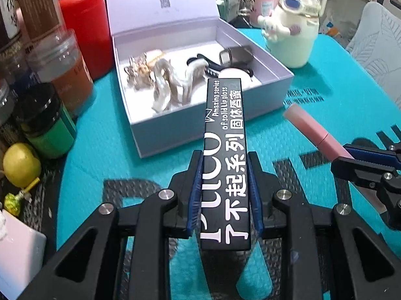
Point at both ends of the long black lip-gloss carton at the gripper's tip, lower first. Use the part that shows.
[224, 250] and [225, 78]
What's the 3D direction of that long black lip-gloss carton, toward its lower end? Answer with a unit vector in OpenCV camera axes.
x=-0.07, y=0.90, z=-0.43
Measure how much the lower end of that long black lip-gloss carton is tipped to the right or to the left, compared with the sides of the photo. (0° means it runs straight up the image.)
0°.
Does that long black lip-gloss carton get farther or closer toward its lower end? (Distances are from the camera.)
Closer.
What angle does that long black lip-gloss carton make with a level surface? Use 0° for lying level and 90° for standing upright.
7°.
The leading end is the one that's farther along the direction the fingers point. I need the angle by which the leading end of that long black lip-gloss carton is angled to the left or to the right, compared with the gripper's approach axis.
To the right by 1°.
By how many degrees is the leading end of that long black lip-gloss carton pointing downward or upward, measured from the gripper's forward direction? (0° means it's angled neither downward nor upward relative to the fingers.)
Upward by 36°.
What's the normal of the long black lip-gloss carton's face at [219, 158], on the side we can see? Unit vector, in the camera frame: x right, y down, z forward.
x=-0.10, y=-0.43, z=-0.90
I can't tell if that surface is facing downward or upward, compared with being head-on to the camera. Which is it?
Upward.
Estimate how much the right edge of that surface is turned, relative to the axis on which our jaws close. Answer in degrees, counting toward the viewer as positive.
1
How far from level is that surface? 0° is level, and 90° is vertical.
10°.
